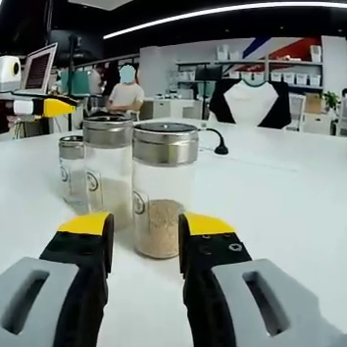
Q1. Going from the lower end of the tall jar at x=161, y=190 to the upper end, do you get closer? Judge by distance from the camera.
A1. yes

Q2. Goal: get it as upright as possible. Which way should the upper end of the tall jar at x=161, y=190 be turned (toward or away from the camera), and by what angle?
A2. turn it 1 degree toward the camera

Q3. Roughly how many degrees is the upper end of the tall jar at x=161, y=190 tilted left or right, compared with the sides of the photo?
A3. 6 degrees right

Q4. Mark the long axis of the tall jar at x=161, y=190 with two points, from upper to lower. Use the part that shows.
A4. x=168, y=122 and x=152, y=257

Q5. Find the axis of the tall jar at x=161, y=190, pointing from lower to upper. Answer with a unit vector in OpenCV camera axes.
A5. [0.11, -0.93, -0.35]

